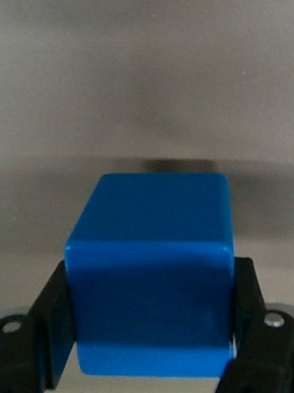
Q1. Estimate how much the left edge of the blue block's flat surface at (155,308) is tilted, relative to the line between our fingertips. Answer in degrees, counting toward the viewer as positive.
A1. -4

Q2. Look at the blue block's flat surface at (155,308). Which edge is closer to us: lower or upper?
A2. upper

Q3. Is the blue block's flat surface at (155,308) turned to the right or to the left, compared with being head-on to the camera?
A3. left

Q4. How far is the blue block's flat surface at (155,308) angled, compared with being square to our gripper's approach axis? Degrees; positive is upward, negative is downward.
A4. -6

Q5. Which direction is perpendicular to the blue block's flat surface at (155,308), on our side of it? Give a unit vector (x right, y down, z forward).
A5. [-0.14, 0.40, -0.91]

